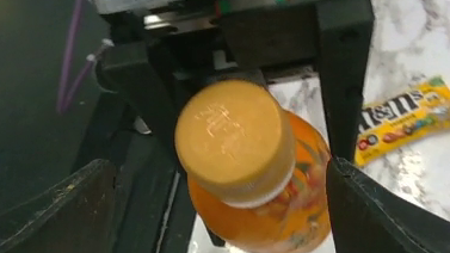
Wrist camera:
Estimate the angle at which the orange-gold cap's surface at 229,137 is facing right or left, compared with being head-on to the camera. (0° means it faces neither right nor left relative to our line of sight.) Left by 17°.
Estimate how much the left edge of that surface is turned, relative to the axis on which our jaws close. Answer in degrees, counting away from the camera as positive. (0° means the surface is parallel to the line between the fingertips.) 14
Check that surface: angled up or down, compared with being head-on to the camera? Up.
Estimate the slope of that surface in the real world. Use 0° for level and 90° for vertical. 3°.
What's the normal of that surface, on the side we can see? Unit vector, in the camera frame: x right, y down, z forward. x=-0.27, y=-0.45, z=-0.85
